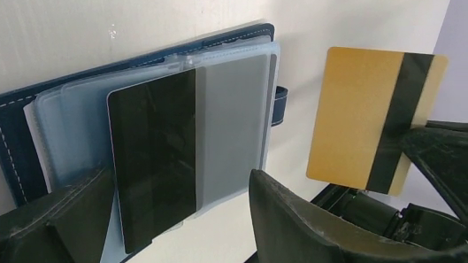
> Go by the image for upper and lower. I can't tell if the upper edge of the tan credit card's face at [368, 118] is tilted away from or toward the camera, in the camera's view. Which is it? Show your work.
Normal (right, down, forward): x=-0.25, y=0.38, z=-0.89
Result: Toward the camera
